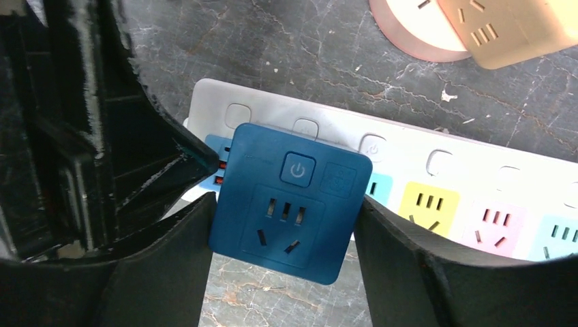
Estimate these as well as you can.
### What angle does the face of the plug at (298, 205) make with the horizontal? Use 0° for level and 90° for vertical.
3 degrees

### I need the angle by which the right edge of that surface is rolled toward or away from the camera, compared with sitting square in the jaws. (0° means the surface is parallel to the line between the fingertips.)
2 degrees toward

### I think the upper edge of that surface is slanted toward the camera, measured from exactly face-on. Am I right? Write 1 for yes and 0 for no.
1

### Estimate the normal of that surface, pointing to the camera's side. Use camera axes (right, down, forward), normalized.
(-0.04, 0.08, -1.00)

